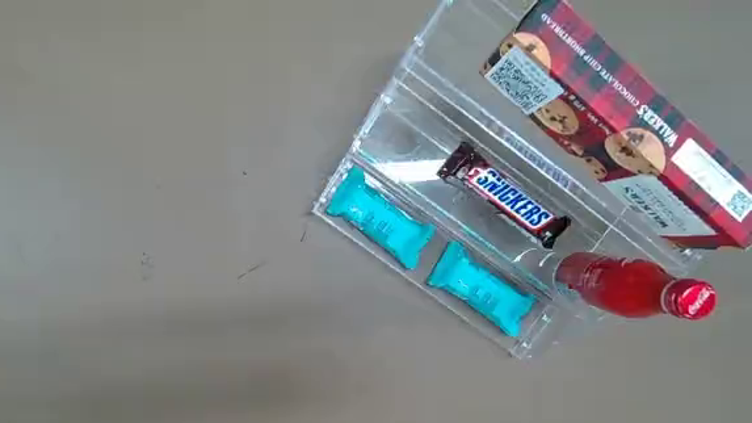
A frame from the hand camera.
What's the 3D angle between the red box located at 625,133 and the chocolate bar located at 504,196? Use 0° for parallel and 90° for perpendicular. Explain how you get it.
Ends: left 513,28; right 746,246
Axis, right to left (right, down, forward): x=-0.76, y=-0.65, z=-0.03
Other ends: right 560,237; left 449,156
Other axis, left to right: x=0.82, y=0.58, z=0.02
Result: 5 degrees
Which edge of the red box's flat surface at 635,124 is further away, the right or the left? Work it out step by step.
Normal (right, down, forward): x=0.08, y=-0.04, z=-1.00
Result: Right
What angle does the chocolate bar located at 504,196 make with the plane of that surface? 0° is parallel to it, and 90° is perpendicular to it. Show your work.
Ends: right 560,237; left 449,156
Axis, left to right (right, down, forward): x=0.82, y=0.58, z=0.02
Other normal: x=0.08, y=-0.04, z=-1.00
Result: 1 degree
